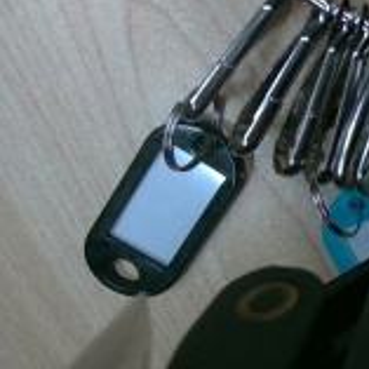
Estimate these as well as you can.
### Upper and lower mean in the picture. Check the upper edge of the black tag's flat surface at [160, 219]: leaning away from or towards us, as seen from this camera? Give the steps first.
Normal (right, down, forward): (-0.45, 0.40, -0.79)
Result: Towards

